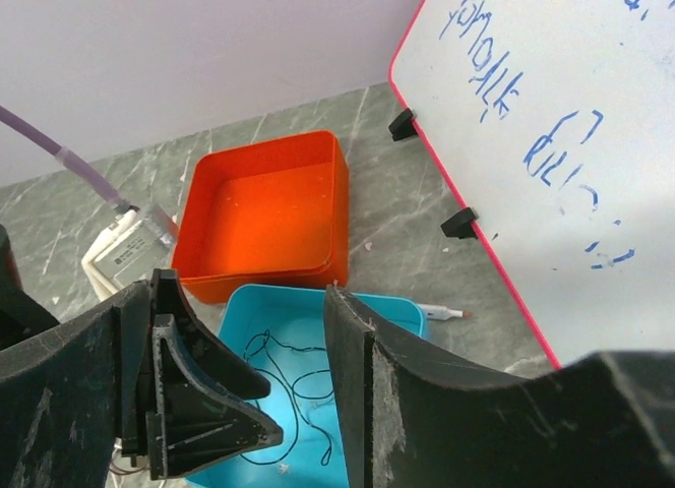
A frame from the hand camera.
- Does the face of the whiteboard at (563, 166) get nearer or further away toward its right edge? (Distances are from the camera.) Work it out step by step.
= Normal (right, down, forward): x=-0.89, y=-0.03, z=-0.46
Result: Nearer.
